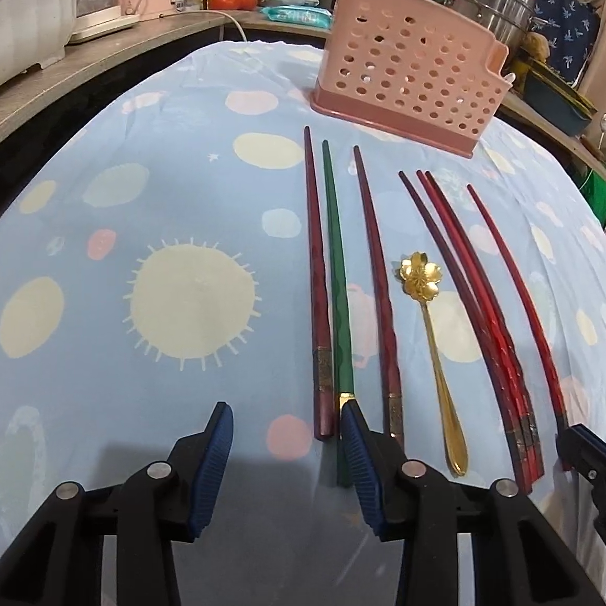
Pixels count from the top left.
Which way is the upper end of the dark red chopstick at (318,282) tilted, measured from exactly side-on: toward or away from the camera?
Away from the camera
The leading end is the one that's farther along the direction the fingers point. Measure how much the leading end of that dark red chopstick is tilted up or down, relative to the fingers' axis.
Up by 47 degrees
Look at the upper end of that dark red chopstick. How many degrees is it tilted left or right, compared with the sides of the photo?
Left by 3 degrees
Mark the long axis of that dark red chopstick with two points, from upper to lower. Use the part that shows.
(306,126) and (324,439)
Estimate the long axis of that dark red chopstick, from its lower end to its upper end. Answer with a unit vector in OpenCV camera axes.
[-0.02, -0.85, 0.52]
